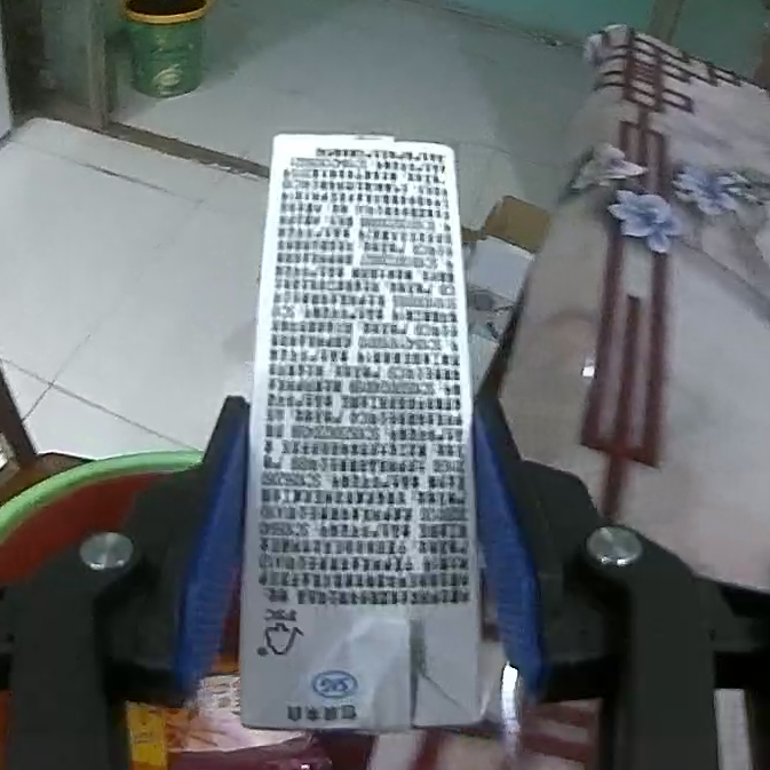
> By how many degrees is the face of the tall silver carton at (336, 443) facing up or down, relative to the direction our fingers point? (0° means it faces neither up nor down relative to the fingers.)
45° up
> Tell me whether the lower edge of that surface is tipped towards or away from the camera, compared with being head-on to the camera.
Towards the camera
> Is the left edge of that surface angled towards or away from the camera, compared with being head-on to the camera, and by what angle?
0°
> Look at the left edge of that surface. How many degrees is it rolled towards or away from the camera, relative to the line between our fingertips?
1° towards the camera
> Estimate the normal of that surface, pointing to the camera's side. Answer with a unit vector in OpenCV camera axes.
(0.06, -0.30, -0.95)
